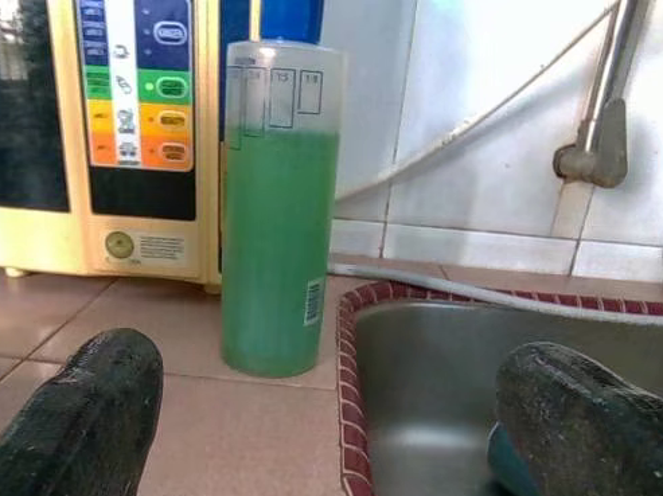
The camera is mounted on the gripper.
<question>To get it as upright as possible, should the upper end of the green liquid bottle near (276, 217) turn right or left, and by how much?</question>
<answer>turn it left by 1°</answer>
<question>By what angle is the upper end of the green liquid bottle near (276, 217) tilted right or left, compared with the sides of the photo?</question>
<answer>right by 5°</answer>
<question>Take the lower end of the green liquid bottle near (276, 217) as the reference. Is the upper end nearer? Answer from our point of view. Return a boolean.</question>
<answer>true</answer>
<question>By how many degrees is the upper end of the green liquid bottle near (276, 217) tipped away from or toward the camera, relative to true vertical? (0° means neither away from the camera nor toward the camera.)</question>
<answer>away from the camera by 1°</answer>
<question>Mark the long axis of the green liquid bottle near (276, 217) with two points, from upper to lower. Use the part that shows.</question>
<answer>(291, 42) and (263, 375)</answer>
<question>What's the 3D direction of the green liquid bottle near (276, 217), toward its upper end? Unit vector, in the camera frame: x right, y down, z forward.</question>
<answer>[0.12, -0.96, -0.26]</answer>
